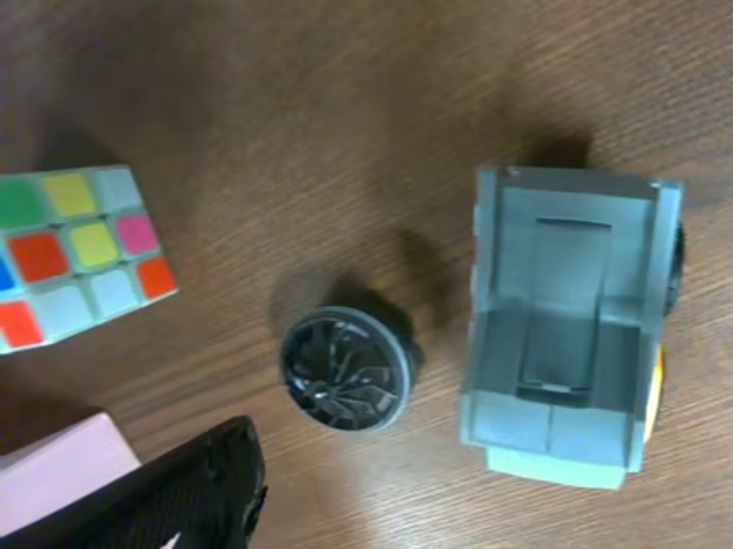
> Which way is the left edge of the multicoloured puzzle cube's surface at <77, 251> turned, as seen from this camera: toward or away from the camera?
Toward.
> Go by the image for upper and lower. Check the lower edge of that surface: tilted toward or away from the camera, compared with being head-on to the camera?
Toward.
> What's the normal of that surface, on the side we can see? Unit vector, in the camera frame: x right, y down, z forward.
x=0.85, y=-0.18, z=-0.49
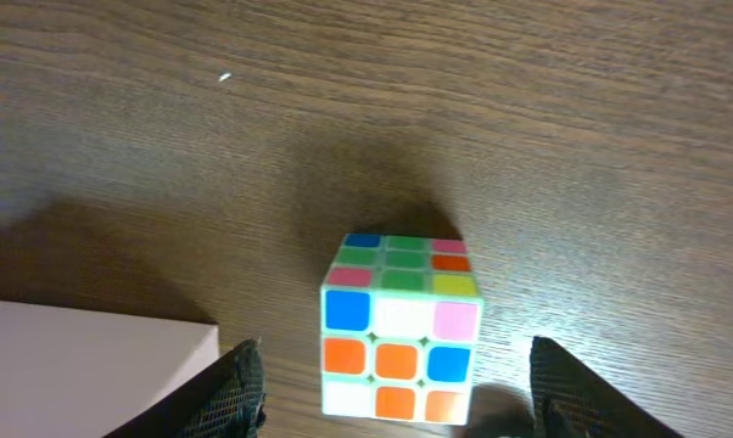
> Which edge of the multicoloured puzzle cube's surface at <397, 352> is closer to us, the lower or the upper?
Upper.
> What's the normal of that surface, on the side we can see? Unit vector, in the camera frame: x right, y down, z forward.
x=-0.11, y=0.31, z=-0.95
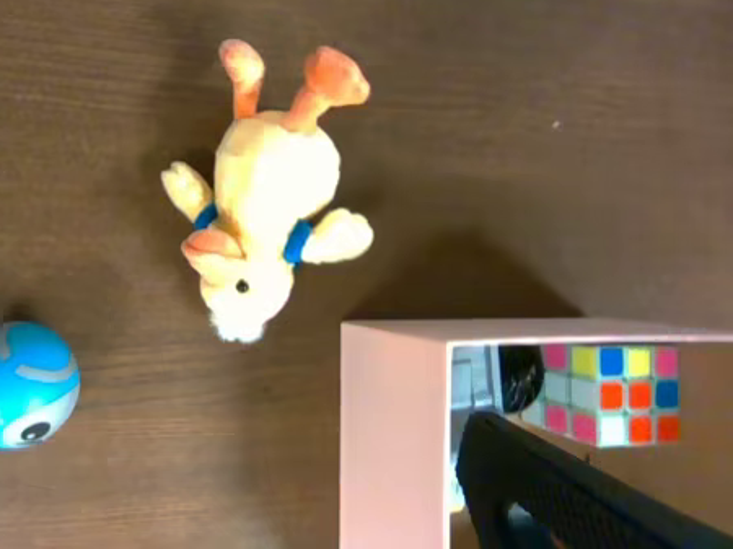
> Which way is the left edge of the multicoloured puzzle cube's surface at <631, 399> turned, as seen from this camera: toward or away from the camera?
Toward.
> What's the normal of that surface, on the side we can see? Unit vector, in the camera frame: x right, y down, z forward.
x=0.45, y=-0.01, z=-0.89
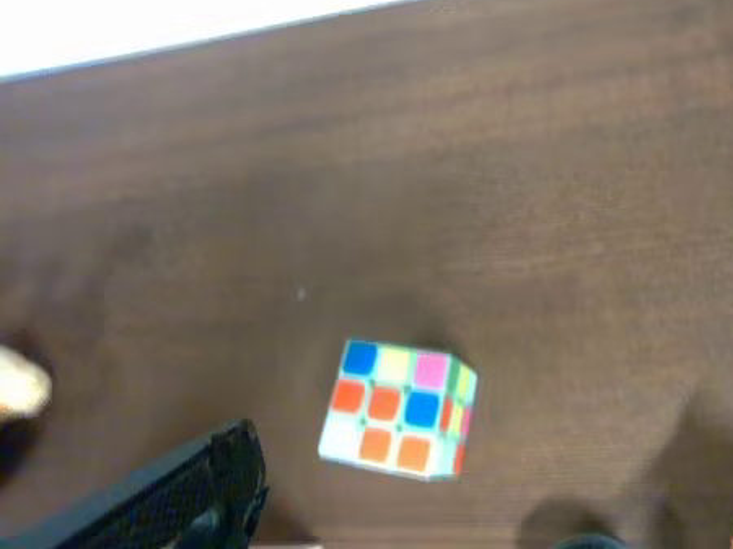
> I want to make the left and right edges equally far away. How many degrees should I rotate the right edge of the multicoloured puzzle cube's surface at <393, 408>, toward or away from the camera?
Turn it away from the camera by 21°.
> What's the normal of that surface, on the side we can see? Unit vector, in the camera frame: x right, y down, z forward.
x=-0.40, y=-0.32, z=-0.86
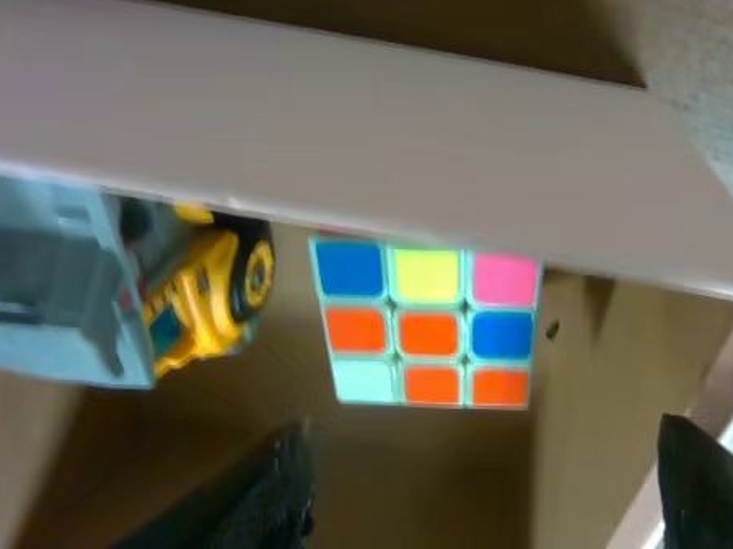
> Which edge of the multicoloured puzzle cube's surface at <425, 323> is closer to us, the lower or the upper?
Upper.
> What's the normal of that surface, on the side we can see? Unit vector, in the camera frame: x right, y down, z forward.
x=-0.19, y=0.57, z=-0.80
